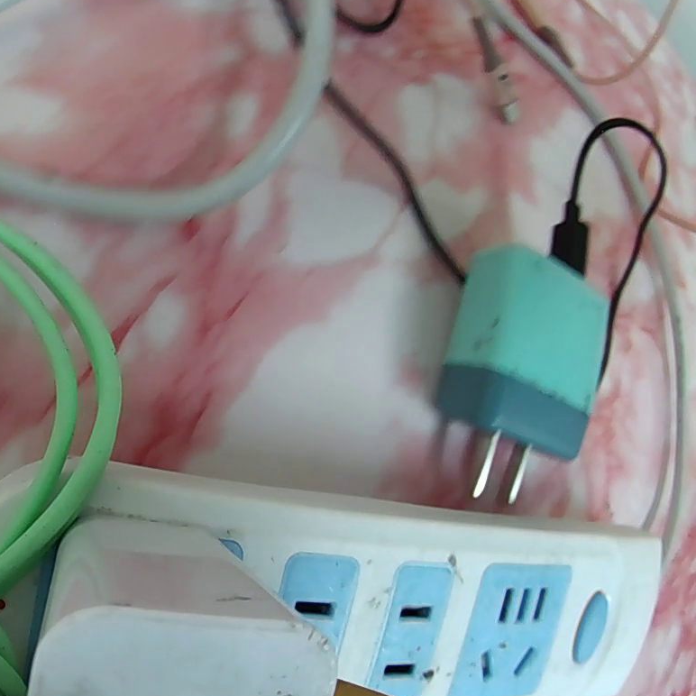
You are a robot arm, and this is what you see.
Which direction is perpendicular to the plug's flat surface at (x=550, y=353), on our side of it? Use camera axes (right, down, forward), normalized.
x=0.40, y=-0.09, z=-0.91
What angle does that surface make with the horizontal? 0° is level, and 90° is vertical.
7 degrees
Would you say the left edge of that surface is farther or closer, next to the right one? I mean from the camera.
Closer
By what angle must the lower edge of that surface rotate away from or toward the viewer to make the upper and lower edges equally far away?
Turn it 6 degrees away from the viewer
